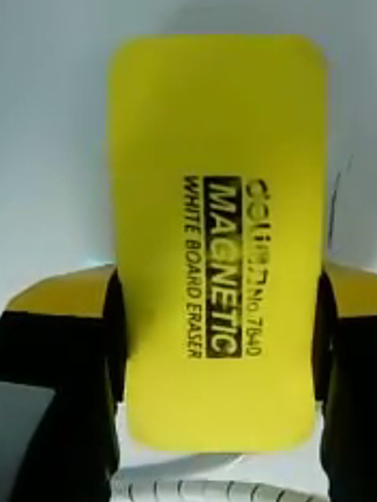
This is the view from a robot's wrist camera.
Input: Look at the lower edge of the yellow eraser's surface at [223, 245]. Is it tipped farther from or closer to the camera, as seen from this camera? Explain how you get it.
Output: Normal (right, down, forward): (-0.06, 0.30, -0.95)
Result: Farther
